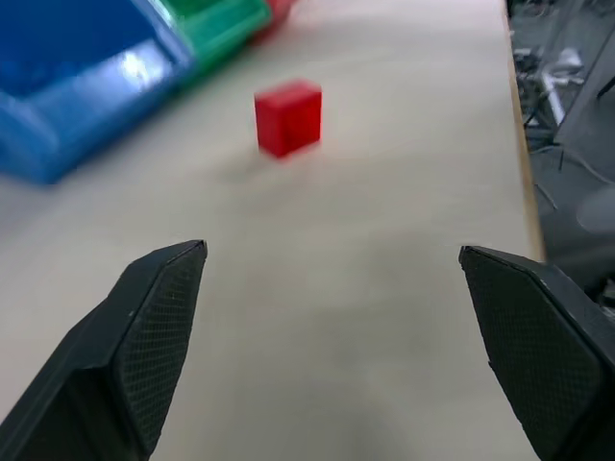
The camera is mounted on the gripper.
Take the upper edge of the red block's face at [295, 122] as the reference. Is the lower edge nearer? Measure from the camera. No.
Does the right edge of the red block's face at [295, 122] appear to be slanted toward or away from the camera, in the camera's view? Away.
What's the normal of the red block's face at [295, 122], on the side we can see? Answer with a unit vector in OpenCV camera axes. x=0.56, y=0.55, z=-0.62
